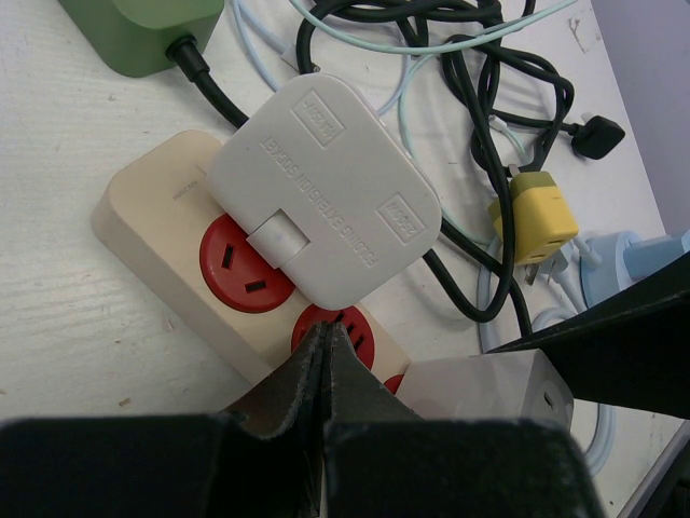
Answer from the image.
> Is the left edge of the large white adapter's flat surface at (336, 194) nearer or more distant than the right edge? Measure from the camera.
More distant
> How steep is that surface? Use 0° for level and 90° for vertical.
55 degrees
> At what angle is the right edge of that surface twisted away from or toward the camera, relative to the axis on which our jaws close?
Toward by 7 degrees
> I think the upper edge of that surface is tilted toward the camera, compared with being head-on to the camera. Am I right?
Yep
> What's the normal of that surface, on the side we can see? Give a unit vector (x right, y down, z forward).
(-0.12, 0.37, -0.92)
